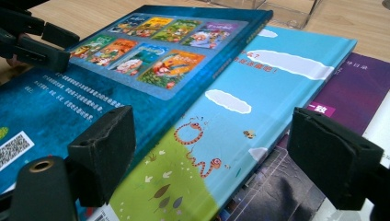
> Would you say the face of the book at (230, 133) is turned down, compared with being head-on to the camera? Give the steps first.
Normal (right, down, forward): (-0.20, -0.68, -0.70)
Result: no
